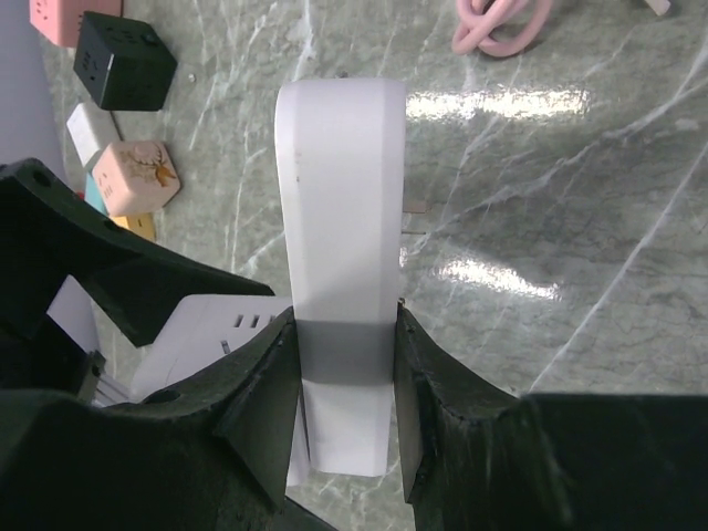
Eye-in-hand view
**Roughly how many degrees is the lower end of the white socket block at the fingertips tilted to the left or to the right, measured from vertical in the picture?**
to the right by 2 deg

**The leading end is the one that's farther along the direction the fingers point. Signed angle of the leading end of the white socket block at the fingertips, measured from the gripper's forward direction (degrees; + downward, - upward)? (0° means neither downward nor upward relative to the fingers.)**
-69

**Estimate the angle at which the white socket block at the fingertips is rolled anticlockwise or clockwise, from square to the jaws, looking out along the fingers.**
0 deg

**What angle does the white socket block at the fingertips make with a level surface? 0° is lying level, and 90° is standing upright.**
10 deg

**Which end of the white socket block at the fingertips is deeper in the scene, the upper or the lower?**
the lower end

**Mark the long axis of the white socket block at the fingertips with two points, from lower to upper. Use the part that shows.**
(349, 476) and (338, 78)

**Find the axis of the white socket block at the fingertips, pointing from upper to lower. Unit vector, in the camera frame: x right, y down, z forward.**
x=0.01, y=0.87, z=0.50

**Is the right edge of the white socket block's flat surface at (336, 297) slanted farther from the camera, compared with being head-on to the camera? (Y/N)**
N

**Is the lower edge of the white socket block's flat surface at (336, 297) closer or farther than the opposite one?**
farther

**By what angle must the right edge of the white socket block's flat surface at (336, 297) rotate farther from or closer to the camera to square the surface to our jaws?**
turn it farther from the camera by 4 deg

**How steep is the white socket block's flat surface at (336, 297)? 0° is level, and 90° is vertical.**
34 deg

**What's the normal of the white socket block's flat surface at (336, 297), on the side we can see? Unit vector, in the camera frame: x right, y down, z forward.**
x=-0.09, y=0.50, z=-0.86

